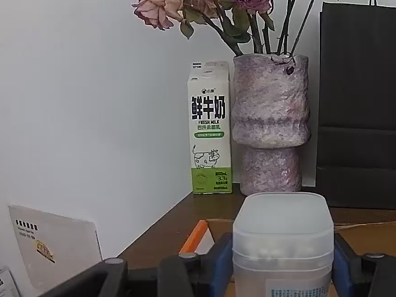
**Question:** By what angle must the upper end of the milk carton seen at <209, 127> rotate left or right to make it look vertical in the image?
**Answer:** Turn it right by 1 degree.

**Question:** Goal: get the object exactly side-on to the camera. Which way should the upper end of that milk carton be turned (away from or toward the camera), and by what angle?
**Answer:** Turn it away from the camera by 7 degrees.

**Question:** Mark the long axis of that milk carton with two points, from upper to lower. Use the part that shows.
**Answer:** <209, 61> and <210, 194>

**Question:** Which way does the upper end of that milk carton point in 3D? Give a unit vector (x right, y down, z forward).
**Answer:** (-0.03, -0.98, -0.18)

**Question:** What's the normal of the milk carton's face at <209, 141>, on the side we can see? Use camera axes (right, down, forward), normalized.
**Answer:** (-0.15, 0.18, -0.97)

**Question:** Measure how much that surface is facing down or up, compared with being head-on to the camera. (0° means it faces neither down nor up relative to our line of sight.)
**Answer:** Down by 10 degrees.

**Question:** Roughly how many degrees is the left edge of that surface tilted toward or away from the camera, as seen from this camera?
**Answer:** Away from the camera by 7 degrees.

